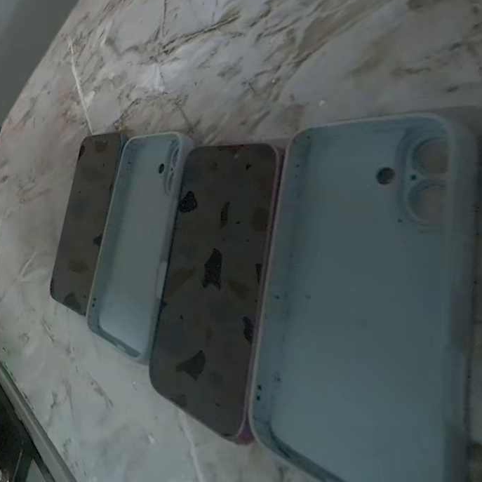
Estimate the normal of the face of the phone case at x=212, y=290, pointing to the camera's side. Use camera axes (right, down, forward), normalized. (-0.71, -0.25, -0.66)
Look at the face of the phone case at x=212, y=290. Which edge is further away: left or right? The left edge.
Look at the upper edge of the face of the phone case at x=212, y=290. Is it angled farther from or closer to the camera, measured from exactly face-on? Farther from the camera.
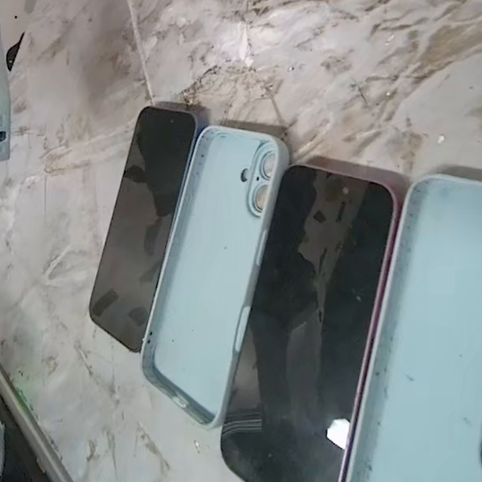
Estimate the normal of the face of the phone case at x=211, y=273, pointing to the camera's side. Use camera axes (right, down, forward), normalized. (-0.67, -0.12, -0.73)
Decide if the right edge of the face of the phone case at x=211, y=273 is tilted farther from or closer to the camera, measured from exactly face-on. Closer to the camera.
